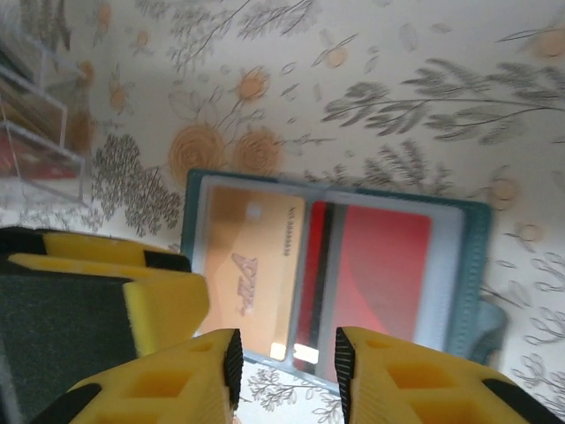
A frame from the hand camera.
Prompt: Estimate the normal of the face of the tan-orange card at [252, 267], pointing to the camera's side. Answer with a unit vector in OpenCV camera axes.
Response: (-0.41, 0.03, -0.91)

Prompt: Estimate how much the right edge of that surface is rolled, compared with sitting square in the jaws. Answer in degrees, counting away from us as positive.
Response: -24

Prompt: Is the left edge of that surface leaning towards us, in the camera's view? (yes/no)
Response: No.

